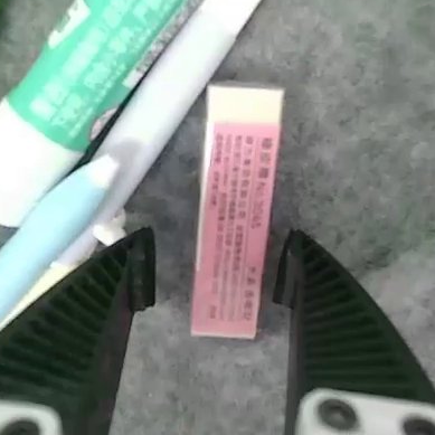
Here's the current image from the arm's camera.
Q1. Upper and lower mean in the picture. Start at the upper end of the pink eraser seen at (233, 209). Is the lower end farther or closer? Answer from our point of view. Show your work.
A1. Ends: lower (220, 338); upper (247, 85)
Axis, upper to lower (right, down, forward): (-0.10, 0.93, 0.35)
Result: farther

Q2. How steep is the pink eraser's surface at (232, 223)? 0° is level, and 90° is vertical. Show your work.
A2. Normal (right, down, forward): (0.08, 0.35, -0.93)
Up: (0.07, 0.35, -0.94)
Result: 1°

